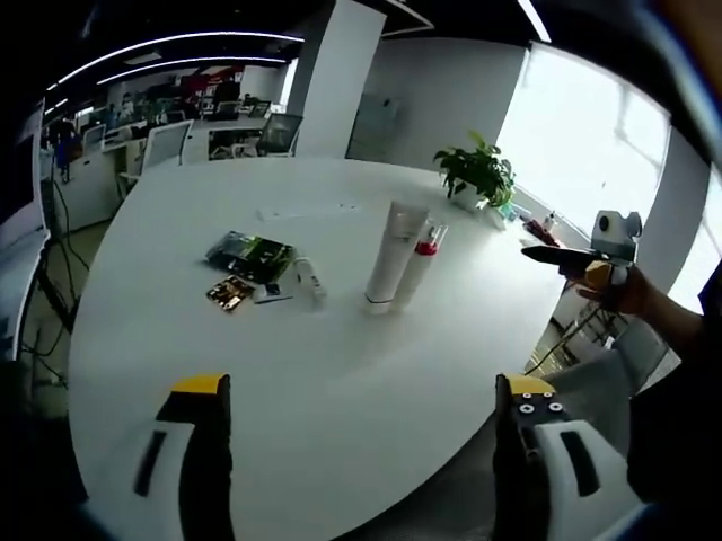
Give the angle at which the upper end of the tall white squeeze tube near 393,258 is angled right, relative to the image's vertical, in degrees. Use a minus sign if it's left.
22
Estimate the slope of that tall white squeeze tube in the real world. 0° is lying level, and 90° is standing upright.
87 deg.
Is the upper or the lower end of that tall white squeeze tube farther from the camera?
The lower end.
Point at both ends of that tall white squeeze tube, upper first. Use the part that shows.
414,204 and 371,313
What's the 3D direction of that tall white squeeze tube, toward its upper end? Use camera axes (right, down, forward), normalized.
(0.25, -0.79, -0.56)
